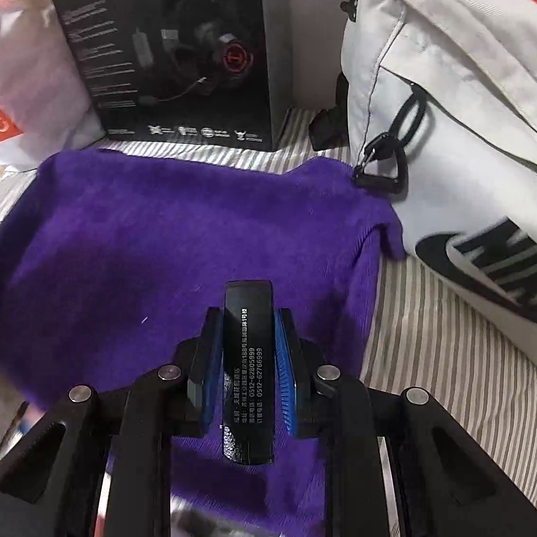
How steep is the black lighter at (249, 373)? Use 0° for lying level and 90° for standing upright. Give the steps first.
Ends: upper (249, 280); lower (249, 465)
Axis, lower to upper (right, down, forward): (-0.03, -0.93, 0.37)
Up: (-0.03, -0.48, -0.88)
Result: 7°
